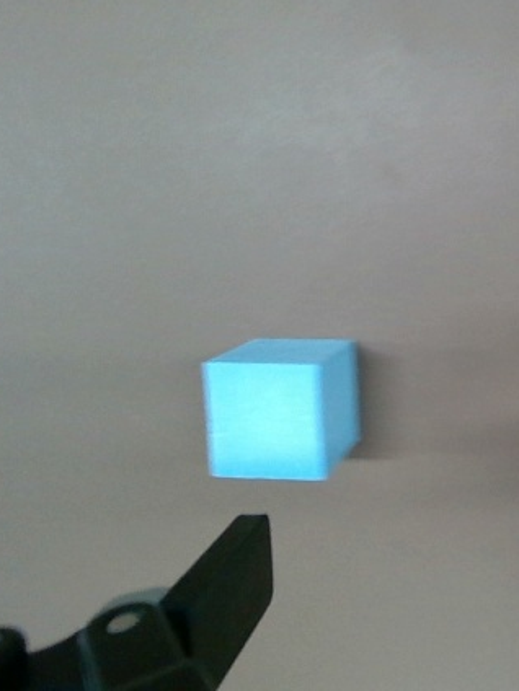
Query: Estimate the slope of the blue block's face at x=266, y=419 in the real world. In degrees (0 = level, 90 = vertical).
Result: 2°.
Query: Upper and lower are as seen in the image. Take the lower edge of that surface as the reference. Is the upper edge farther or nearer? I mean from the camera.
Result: Nearer.
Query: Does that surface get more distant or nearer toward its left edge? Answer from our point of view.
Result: More distant.
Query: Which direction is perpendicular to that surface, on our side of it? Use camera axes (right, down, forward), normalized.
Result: (-0.42, 0.18, -0.89)
